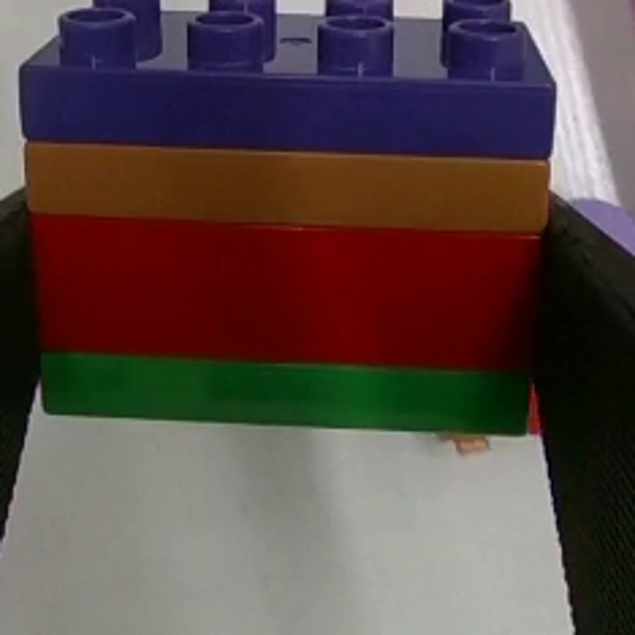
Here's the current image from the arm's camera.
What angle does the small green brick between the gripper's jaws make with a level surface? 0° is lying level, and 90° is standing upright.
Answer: 3 deg
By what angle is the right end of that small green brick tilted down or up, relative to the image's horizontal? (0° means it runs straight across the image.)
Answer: 3 deg down
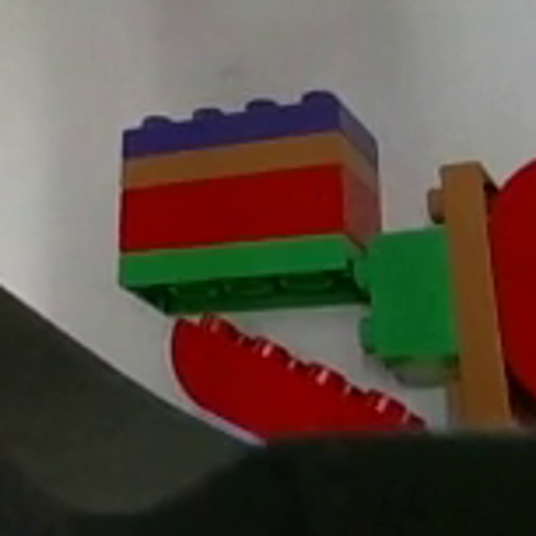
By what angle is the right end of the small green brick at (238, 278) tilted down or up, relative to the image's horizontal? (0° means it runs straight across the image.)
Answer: 4 deg up
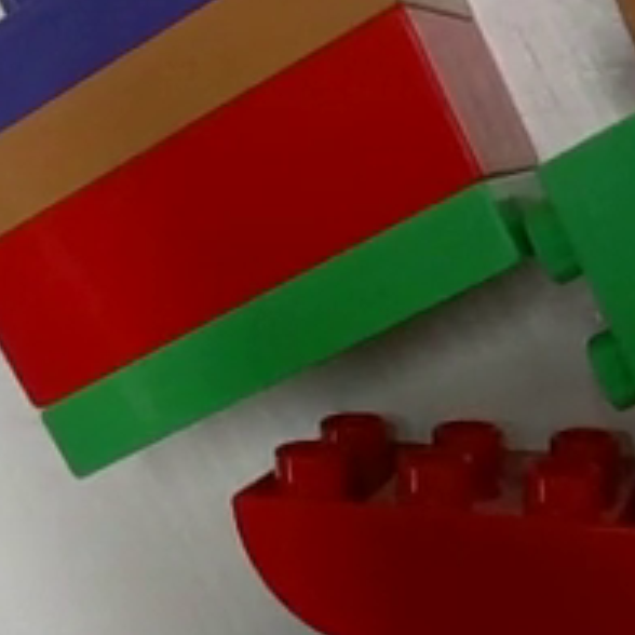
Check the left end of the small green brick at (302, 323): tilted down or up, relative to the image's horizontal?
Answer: down
